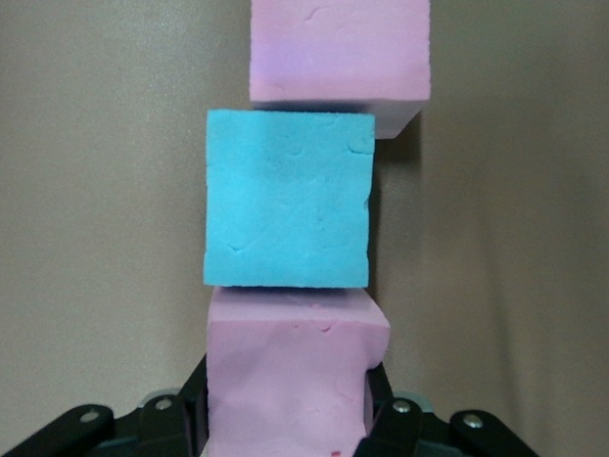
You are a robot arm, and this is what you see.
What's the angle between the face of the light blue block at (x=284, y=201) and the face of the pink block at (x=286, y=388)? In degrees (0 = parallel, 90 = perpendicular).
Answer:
7 degrees
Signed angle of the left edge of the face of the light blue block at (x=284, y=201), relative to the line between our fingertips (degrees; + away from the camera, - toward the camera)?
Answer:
-4
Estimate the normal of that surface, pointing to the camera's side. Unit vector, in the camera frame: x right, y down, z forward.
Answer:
x=0.04, y=0.01, z=-1.00
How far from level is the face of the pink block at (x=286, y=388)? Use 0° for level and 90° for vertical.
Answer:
6 degrees
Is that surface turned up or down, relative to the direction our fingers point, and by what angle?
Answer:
down by 3 degrees
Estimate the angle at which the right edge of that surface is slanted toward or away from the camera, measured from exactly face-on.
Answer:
away by 3 degrees
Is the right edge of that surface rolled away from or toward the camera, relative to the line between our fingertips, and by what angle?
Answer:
away by 7 degrees
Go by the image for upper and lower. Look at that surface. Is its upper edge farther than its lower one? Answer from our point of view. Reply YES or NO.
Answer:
NO
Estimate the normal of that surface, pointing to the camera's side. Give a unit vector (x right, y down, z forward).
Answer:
x=0.09, y=0.11, z=-0.99
